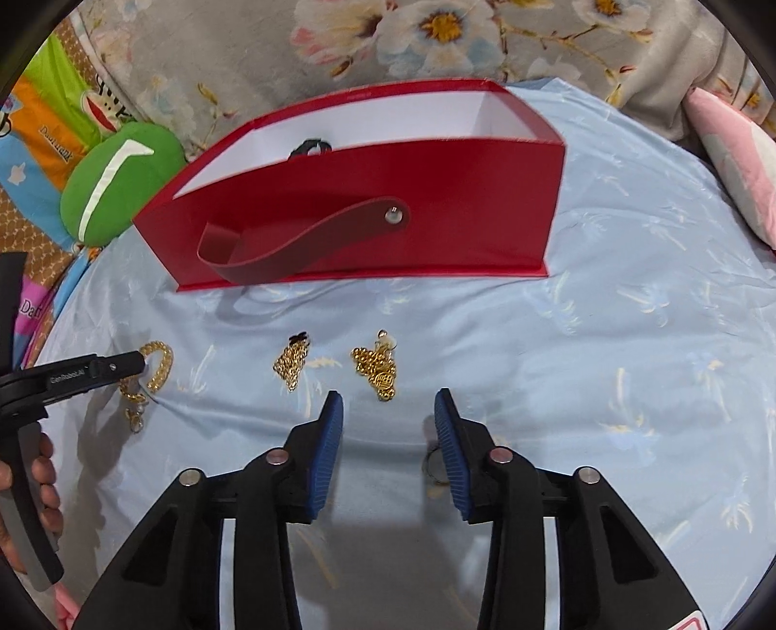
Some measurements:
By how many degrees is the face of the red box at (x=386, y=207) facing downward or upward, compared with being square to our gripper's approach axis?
down by 41°
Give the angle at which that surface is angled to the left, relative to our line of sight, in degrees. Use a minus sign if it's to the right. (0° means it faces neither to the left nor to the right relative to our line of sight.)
9
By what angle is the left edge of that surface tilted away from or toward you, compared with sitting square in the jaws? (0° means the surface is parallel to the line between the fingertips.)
away by 7°
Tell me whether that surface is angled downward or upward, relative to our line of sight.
down
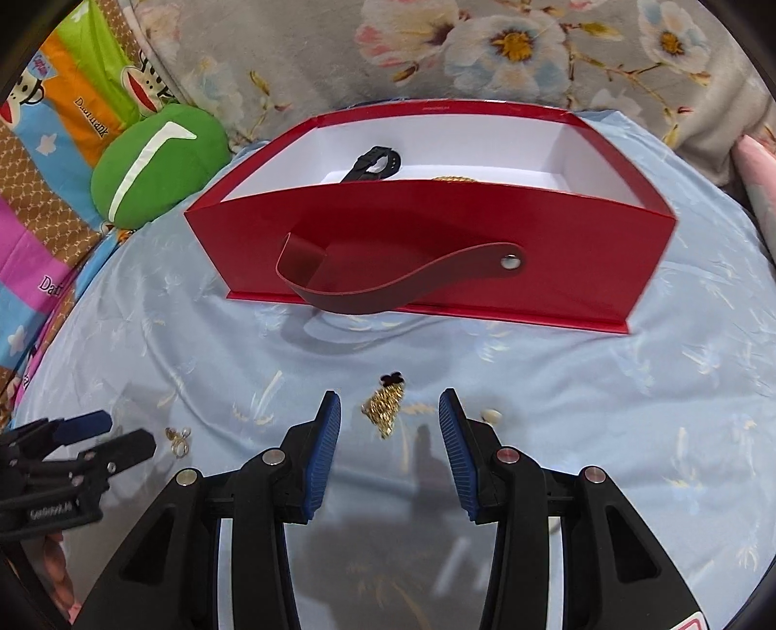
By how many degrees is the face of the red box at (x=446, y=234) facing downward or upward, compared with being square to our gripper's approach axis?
down by 39°
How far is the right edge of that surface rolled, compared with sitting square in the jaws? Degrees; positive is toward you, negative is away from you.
13
